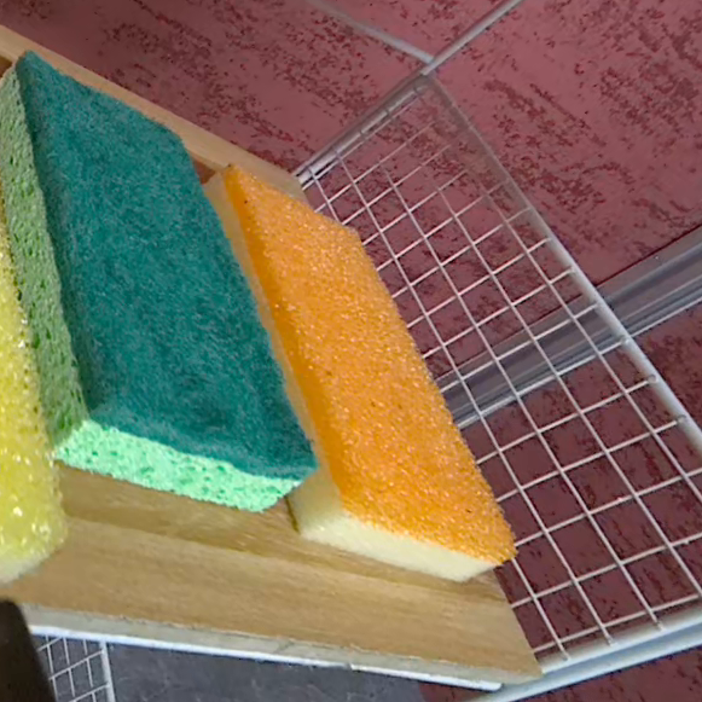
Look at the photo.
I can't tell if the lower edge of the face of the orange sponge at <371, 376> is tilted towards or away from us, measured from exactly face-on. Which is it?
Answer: towards us
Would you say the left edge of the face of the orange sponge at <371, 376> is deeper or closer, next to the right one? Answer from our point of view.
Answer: closer
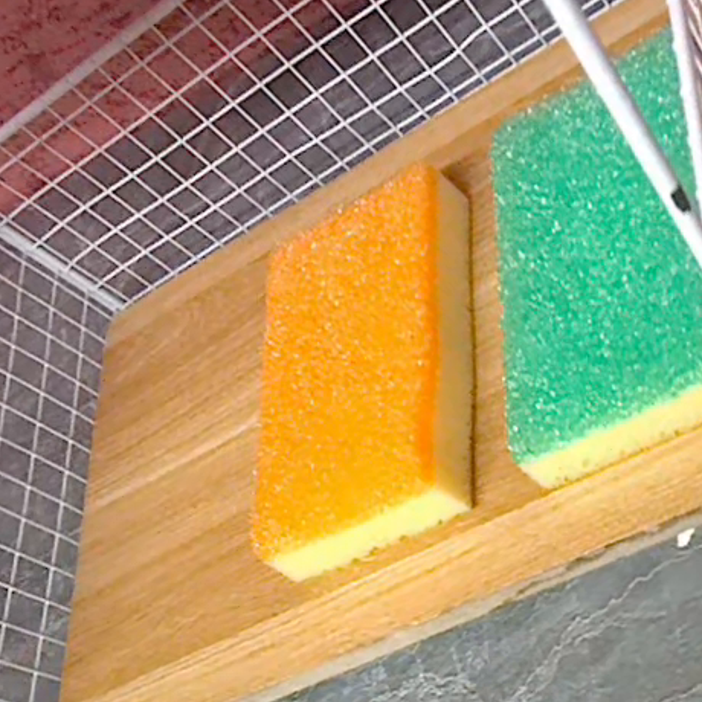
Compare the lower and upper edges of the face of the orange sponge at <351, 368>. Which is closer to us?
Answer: the lower edge
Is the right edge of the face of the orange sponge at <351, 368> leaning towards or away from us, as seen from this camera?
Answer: towards us
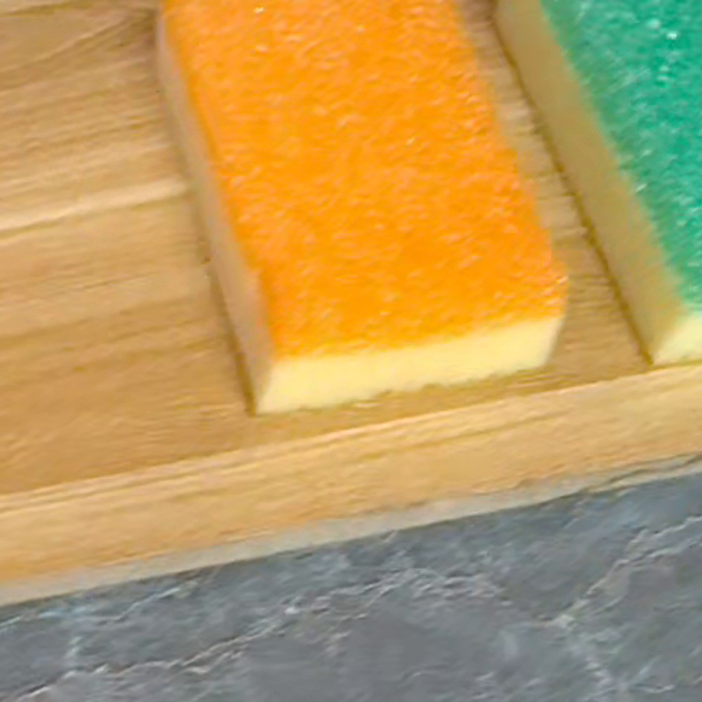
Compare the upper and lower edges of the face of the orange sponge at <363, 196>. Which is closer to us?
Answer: the lower edge
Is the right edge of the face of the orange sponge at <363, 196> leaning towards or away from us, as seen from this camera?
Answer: away from us
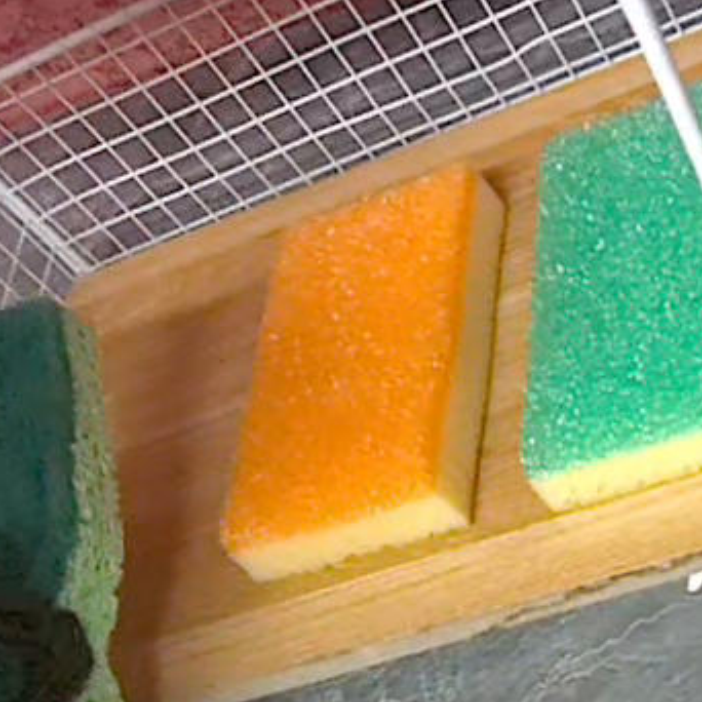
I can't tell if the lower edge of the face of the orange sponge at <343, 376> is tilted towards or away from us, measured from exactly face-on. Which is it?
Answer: towards us
